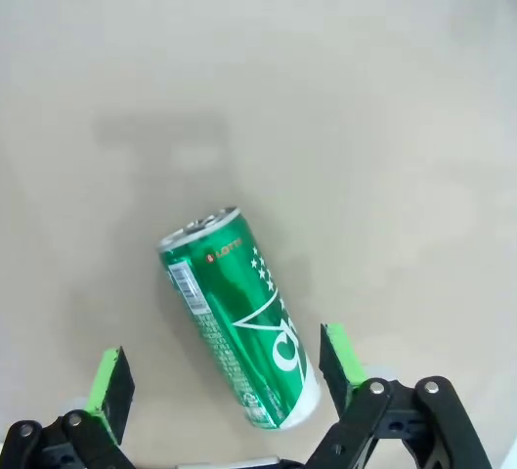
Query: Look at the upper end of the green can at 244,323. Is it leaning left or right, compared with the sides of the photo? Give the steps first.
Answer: Ends: upper 191,222; lower 297,424
Result: Left
